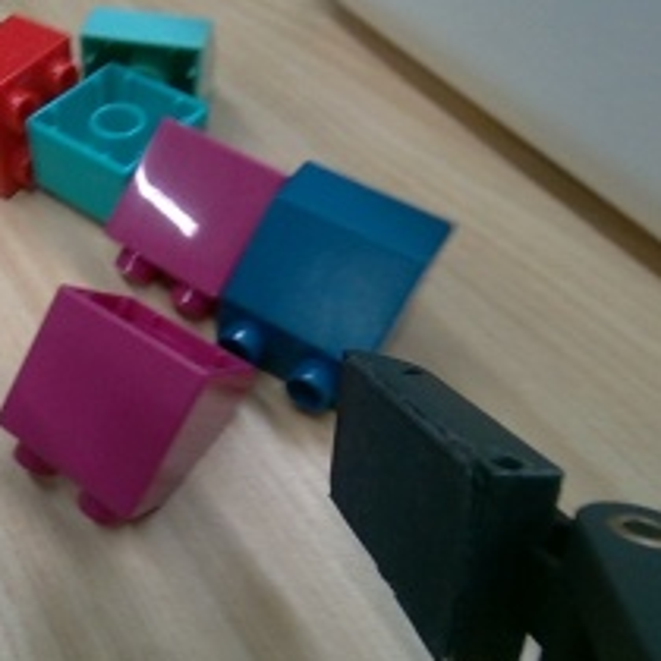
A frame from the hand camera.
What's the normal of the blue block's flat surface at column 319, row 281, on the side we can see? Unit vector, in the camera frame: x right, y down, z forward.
[-0.15, 0.07, -0.99]
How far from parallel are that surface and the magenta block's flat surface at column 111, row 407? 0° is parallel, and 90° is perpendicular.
7 degrees
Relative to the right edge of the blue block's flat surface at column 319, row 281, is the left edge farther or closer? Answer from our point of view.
farther
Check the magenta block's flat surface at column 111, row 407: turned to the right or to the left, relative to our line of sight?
to the left
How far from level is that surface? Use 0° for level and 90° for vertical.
41 degrees
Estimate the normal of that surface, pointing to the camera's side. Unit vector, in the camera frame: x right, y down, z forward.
[-0.16, -0.05, -0.99]
